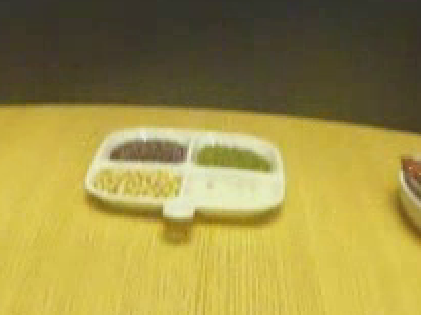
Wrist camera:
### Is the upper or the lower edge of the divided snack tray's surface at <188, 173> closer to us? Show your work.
Normal (right, down, forward): x=0.07, y=-0.91, z=-0.41
Result: lower

